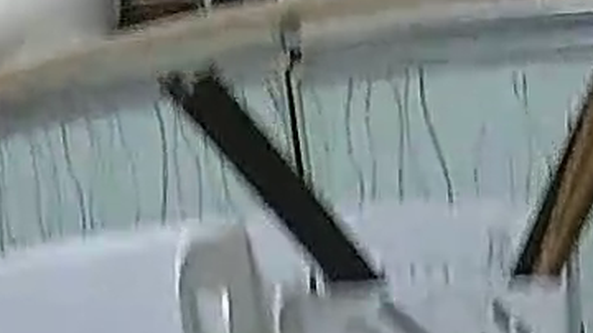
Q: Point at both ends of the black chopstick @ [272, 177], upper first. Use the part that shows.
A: [177, 67] and [364, 291]
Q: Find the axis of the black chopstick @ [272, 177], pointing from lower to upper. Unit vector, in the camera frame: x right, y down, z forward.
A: x=-0.58, y=-0.76, z=-0.29
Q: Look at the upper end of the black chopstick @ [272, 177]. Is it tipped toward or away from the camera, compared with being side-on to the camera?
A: Toward
